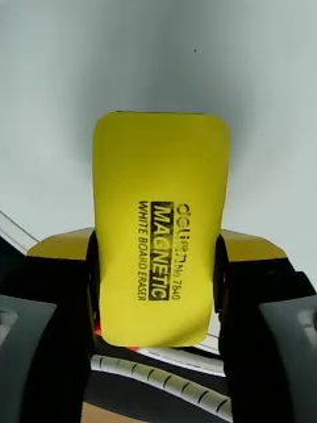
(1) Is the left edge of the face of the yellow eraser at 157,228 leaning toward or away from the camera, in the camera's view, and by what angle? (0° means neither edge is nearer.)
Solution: 2 deg toward the camera.
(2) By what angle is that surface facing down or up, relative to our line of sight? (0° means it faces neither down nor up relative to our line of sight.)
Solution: 22 deg down.
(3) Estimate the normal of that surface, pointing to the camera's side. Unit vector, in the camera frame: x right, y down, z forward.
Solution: (0.03, 0.31, -0.95)
